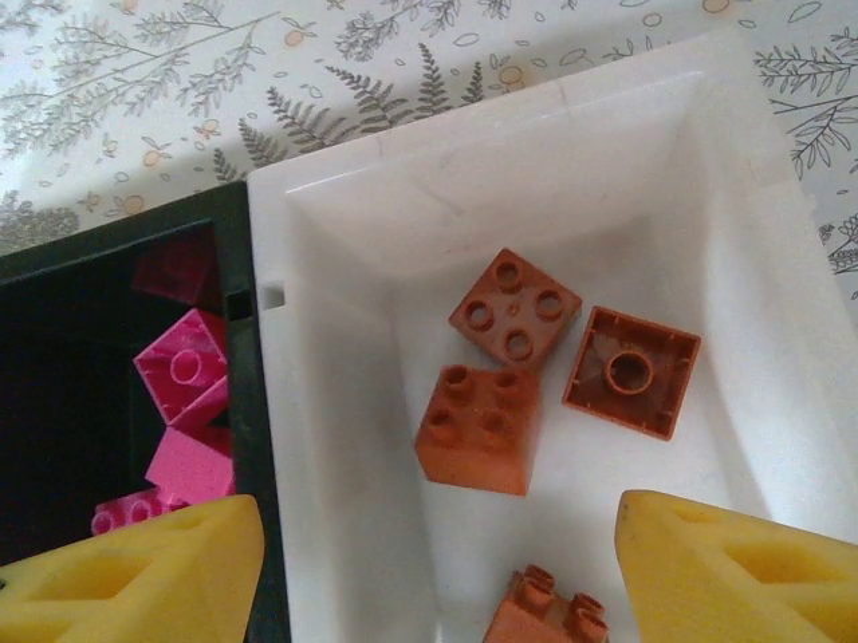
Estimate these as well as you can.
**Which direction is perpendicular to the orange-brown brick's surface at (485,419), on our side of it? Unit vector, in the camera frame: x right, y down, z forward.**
[-0.27, -0.31, -0.91]

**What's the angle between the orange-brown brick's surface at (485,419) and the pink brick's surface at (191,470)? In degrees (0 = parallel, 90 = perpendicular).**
9 degrees.

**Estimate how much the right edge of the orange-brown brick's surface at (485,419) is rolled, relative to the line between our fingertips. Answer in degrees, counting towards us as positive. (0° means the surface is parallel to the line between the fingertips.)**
15

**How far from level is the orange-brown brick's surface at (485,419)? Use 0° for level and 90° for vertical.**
6 degrees.

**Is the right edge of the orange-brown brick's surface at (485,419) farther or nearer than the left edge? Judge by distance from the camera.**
Nearer.

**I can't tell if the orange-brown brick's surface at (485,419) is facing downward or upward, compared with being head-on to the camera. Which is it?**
Upward.

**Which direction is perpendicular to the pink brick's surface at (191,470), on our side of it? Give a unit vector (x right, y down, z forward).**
[-0.25, -0.16, -0.95]

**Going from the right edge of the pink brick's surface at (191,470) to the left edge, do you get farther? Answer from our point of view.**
Yes.

